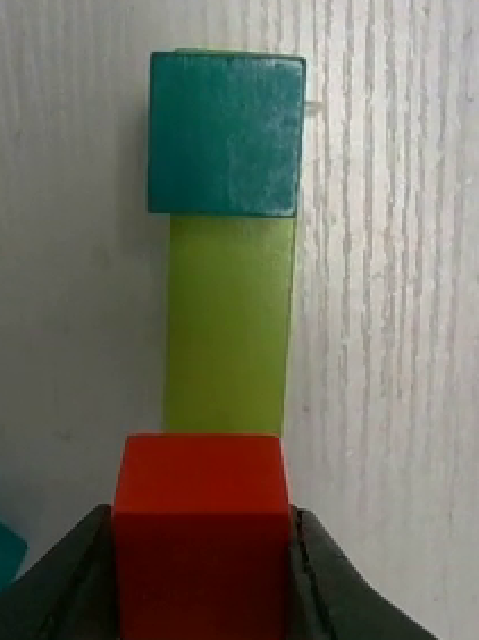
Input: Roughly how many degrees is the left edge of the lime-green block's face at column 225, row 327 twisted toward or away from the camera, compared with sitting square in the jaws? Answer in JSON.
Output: {"direction": "toward", "degrees": 2}
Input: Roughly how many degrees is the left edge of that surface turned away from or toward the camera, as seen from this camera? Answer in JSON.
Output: {"direction": "none", "degrees": 0}
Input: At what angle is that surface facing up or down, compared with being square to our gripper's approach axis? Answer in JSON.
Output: {"direction": "up", "degrees": 35}
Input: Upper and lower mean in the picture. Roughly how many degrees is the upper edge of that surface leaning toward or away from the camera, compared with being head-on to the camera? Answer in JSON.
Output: {"direction": "toward", "degrees": 9}
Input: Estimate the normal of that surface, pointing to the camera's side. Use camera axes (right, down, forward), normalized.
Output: x=0.02, y=0.15, z=-0.99
